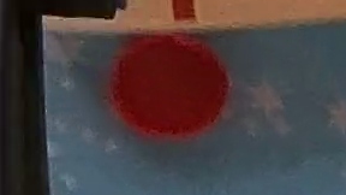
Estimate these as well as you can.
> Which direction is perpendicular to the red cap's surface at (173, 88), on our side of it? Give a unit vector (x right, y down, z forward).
[0.24, 0.21, -0.95]
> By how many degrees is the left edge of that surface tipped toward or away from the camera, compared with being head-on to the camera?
toward the camera by 14 degrees
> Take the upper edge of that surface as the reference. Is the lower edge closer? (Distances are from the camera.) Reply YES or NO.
NO
